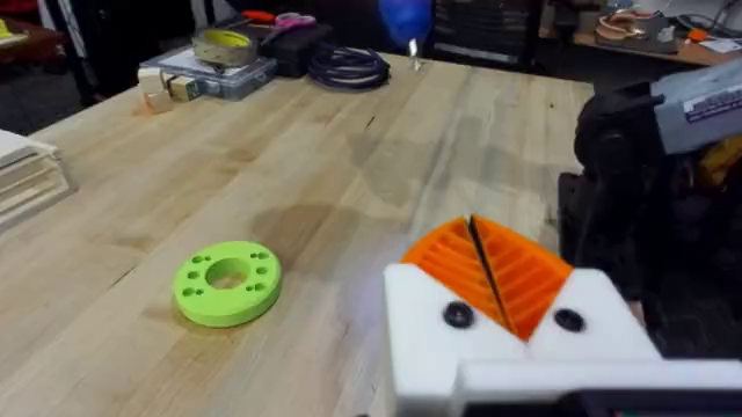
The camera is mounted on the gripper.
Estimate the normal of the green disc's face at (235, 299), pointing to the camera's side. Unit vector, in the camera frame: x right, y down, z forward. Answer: [0.04, -0.80, -0.60]
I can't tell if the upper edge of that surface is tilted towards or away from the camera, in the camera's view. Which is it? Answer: Away.
